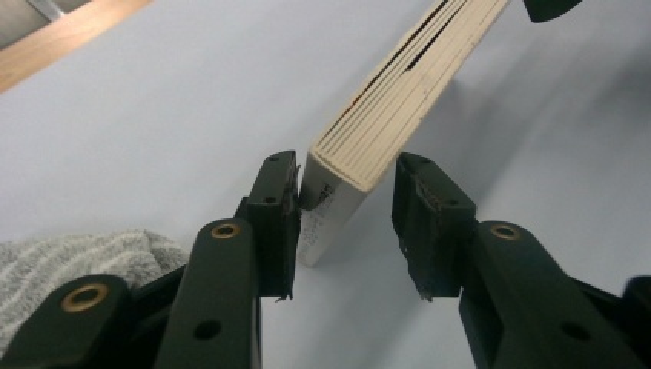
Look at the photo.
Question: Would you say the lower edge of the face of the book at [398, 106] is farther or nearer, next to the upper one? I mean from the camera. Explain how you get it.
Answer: Normal (right, down, forward): [0.21, -0.31, -0.93]
Result: nearer

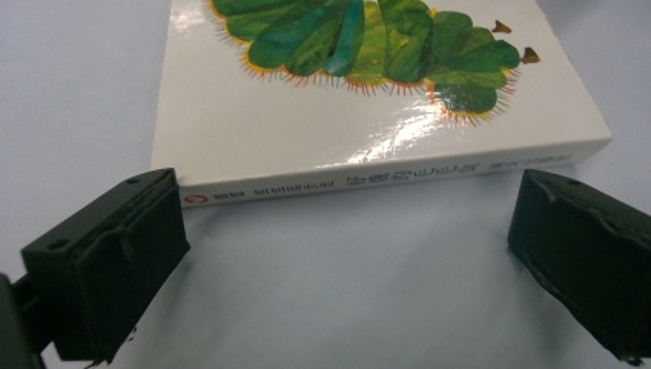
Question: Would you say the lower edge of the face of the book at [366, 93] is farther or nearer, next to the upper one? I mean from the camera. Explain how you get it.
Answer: Normal (right, down, forward): [-0.03, -0.38, -0.93]
Result: nearer

